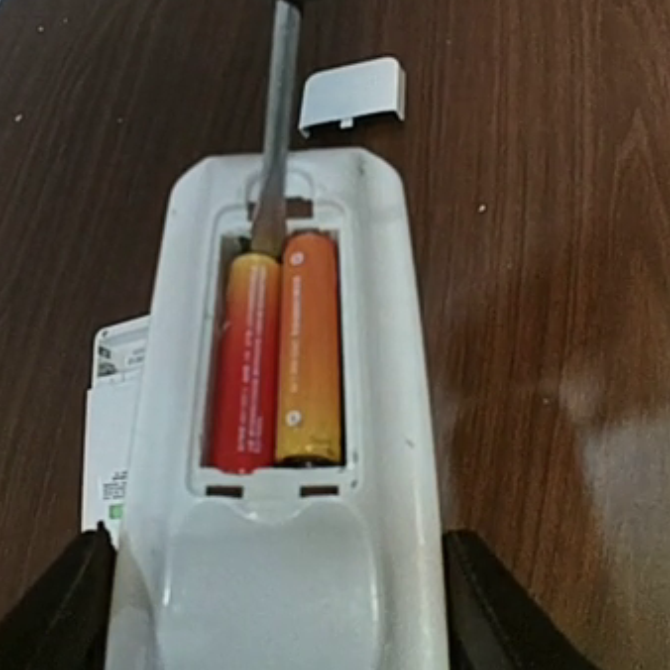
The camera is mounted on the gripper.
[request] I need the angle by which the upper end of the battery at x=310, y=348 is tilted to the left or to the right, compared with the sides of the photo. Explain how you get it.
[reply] Ends: upper x=309, y=232; lower x=310, y=465
Result: 0°.
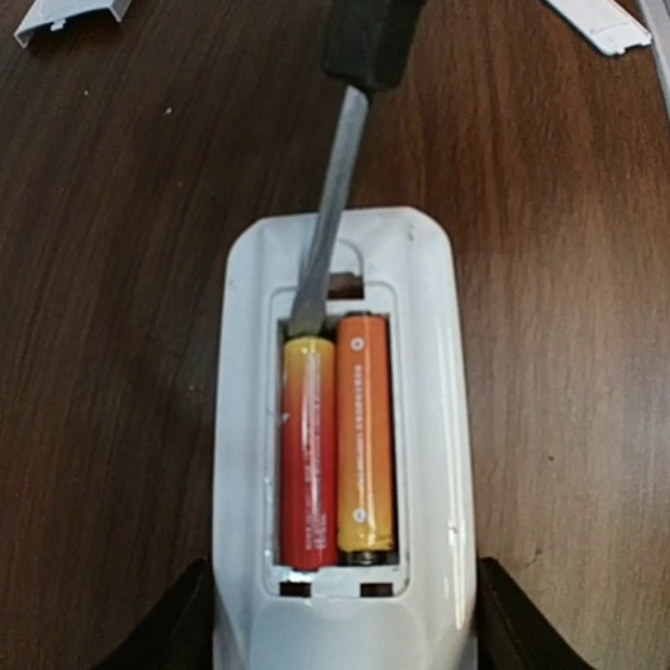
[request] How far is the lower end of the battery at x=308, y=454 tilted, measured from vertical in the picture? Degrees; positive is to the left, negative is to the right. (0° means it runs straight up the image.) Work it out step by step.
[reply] Ends: lower x=308, y=570; upper x=309, y=338
Result: 0
